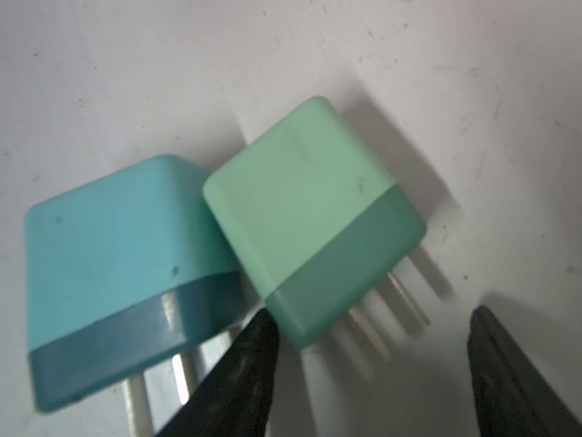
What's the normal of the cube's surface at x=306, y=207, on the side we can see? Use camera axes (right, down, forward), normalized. [-0.28, -0.09, -0.96]
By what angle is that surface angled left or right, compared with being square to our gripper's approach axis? Left by 5°
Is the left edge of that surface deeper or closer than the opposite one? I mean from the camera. Deeper
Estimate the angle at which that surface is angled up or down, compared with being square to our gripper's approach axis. Up by 45°
